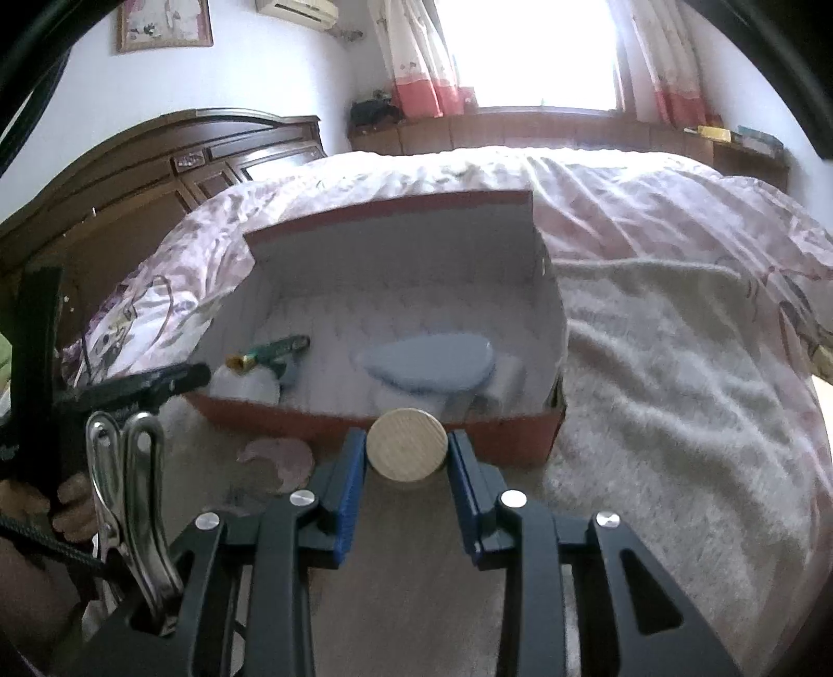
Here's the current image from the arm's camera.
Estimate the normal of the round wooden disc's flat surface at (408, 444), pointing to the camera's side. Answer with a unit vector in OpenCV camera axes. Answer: (-0.05, -0.61, -0.79)
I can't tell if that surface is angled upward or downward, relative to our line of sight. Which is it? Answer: Up.
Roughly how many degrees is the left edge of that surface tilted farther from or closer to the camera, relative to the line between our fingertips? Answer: Farther by 5 degrees.
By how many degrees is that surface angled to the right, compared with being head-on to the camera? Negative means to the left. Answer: -4
